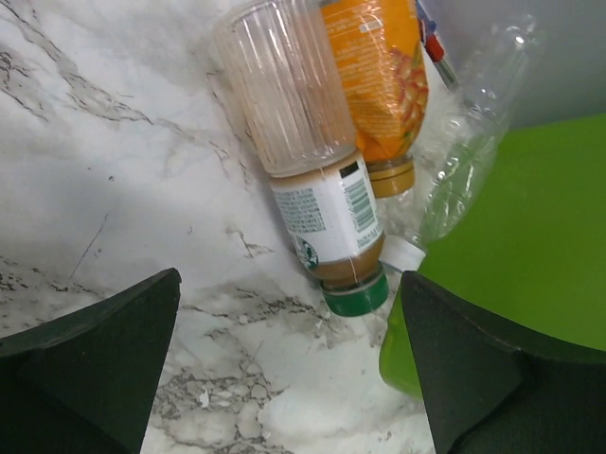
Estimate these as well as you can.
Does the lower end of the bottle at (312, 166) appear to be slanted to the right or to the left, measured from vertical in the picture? To the right.
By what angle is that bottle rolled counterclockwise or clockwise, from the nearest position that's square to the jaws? Counterclockwise by 21 deg.
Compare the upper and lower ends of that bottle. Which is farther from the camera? The lower end.
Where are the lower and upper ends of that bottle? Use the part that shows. (361, 314) and (256, 0)
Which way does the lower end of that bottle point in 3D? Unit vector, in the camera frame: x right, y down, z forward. (0.32, 0.89, 0.32)
